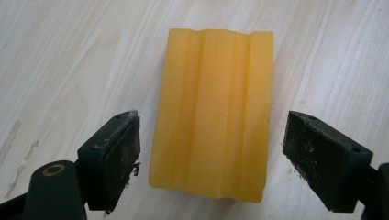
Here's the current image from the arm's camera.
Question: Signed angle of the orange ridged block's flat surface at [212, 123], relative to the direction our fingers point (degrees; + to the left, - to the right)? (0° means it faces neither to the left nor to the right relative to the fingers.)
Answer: 7

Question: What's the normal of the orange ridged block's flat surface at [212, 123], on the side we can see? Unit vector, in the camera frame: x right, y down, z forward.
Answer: [-0.10, -0.14, -0.98]

